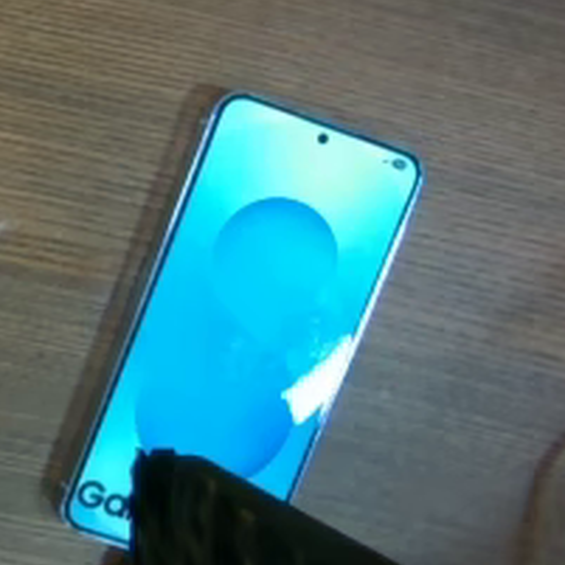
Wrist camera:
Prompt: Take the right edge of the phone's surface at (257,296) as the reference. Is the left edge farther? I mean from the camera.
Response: No

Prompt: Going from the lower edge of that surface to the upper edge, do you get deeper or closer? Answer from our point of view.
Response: Closer

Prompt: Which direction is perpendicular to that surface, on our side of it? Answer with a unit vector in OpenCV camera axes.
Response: x=0.52, y=0.21, z=-0.83

